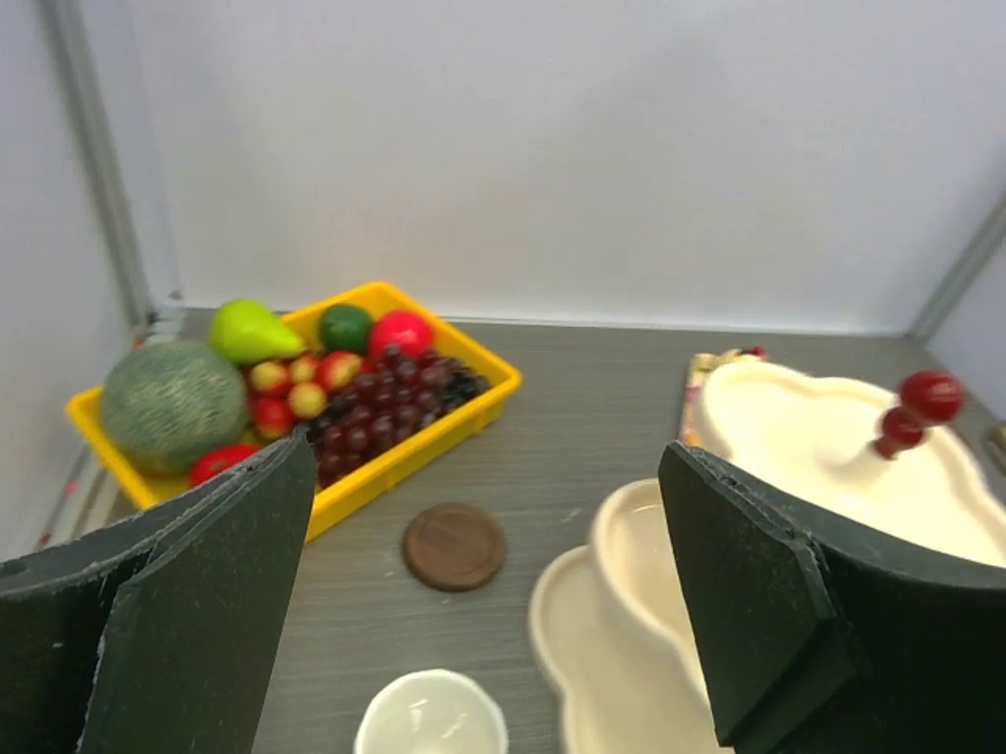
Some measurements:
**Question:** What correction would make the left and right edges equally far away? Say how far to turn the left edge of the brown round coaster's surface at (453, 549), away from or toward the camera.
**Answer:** turn it 6 degrees away from the camera

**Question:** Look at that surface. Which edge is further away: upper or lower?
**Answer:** upper

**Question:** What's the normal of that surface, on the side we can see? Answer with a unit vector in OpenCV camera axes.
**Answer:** x=0.15, y=-0.75, z=-0.64

